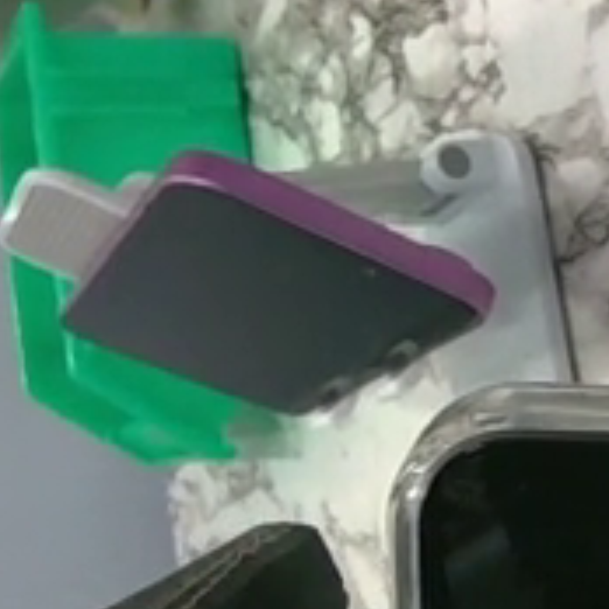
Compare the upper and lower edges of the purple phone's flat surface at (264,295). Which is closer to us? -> The upper edge
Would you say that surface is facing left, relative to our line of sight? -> Yes
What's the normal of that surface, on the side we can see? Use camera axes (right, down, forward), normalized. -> x=-0.30, y=0.90, z=-0.32
